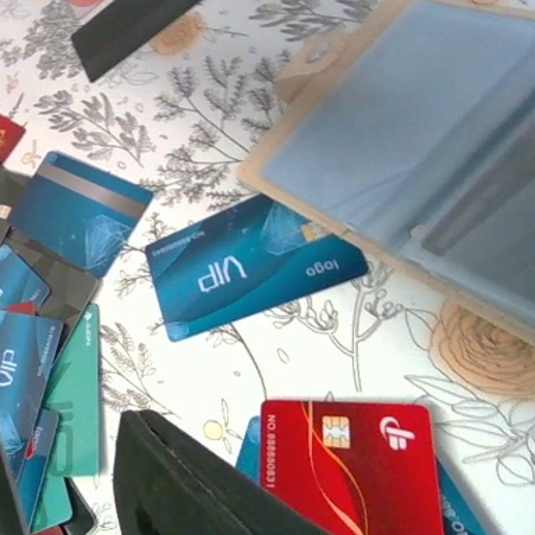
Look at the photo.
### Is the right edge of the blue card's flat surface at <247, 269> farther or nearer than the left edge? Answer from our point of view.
nearer

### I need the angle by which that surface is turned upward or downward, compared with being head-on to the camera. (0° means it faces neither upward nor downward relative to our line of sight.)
21 degrees up

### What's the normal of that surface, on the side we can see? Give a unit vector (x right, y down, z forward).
x=-0.31, y=-0.34, z=-0.89

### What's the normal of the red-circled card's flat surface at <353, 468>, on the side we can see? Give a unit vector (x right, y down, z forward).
x=-0.35, y=-0.39, z=-0.85

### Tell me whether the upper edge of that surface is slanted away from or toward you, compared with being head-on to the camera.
away

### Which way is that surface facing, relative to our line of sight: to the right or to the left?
left

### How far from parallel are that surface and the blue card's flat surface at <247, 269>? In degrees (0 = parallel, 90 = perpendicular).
4 degrees

